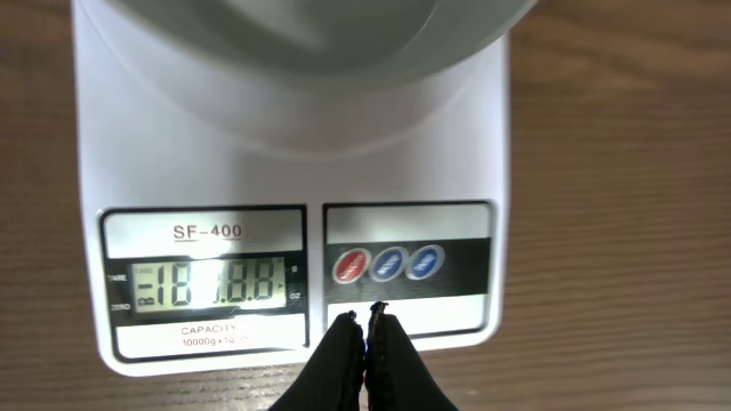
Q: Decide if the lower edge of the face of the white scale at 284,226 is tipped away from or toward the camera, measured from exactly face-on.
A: away
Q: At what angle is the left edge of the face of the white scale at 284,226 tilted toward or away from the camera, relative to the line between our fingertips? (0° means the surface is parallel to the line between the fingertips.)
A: 11° toward
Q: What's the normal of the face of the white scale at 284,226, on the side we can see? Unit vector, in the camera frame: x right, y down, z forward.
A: (0.18, 0.12, -0.98)
